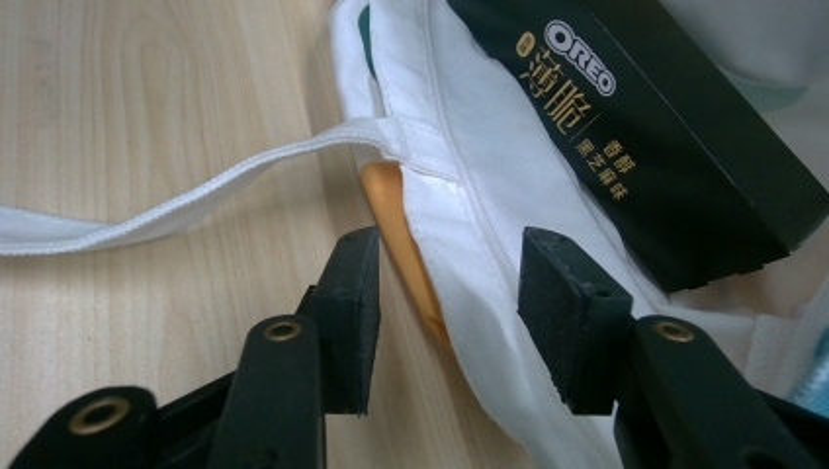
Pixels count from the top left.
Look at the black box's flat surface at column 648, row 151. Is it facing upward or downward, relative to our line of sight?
Downward
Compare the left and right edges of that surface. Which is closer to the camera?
The right edge
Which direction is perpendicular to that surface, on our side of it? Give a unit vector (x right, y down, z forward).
(-0.80, 0.38, -0.47)
